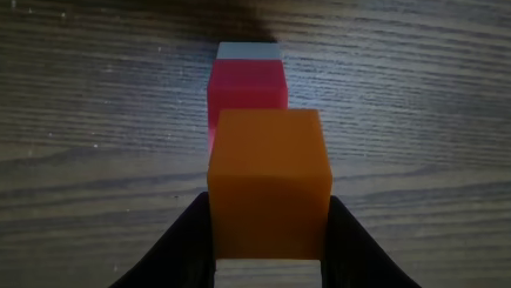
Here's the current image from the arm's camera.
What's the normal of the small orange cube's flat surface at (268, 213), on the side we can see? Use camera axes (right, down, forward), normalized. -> (-0.03, 0.50, -0.87)
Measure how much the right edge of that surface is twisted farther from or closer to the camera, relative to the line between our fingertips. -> Farther from the camera by 3°.
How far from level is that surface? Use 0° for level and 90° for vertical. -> 4°.
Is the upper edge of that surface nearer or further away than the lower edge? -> Nearer.
